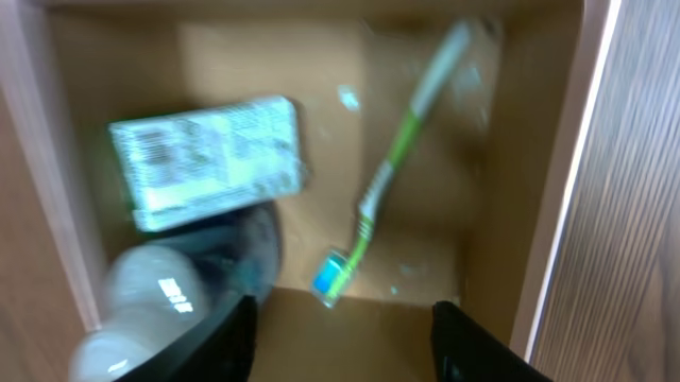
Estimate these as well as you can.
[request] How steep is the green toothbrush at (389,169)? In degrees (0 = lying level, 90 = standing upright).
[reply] 0°
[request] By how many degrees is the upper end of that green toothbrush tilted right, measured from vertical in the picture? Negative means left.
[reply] 26
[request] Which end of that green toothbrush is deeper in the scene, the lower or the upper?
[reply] the lower end
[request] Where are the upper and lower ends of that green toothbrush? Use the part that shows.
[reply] (461,20) and (324,304)
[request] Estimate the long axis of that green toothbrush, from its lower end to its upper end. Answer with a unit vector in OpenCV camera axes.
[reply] [0.36, -0.84, -0.40]
